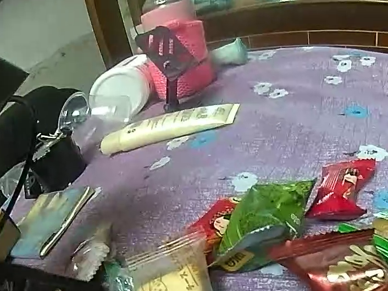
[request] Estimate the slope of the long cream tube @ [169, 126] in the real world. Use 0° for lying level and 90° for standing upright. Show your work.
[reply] Ends: left [100, 148]; right [239, 112]
Axis, right to left (right, down, forward): x=-0.95, y=0.14, z=0.26
Up: x=-0.31, y=-0.86, z=-0.41
Result: 4 degrees.
